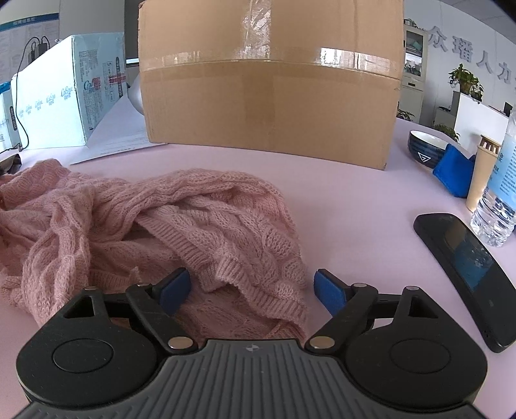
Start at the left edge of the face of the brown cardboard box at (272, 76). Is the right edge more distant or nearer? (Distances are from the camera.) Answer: Nearer
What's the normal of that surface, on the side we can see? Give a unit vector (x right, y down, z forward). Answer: x=-0.27, y=0.54, z=-0.80
